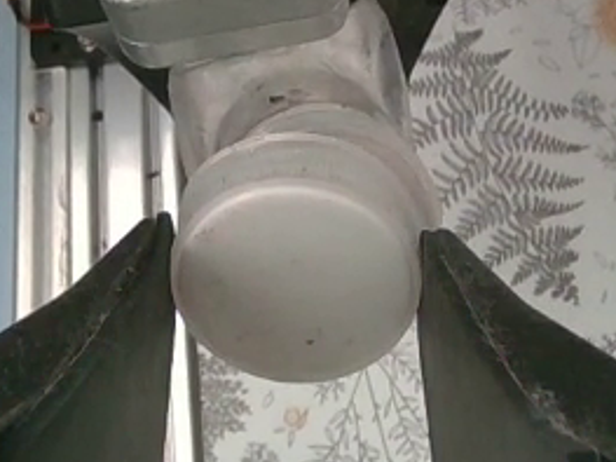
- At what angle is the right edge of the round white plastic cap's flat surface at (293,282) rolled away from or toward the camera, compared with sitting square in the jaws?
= 0 degrees
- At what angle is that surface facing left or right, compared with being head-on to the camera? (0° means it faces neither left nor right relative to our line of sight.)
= 2 degrees left
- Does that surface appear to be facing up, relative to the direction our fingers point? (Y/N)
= Y
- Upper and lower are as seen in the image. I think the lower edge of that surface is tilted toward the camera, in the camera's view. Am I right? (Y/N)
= N
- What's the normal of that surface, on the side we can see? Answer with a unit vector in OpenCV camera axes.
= [-0.01, 0.53, -0.85]
